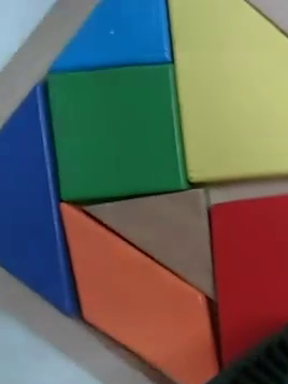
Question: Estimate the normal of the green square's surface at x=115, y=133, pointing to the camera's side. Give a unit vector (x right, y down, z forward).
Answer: [-0.35, -0.04, -0.94]

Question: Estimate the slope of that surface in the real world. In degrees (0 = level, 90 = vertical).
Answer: 1 degree

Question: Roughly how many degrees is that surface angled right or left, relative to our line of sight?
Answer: Left by 23 degrees

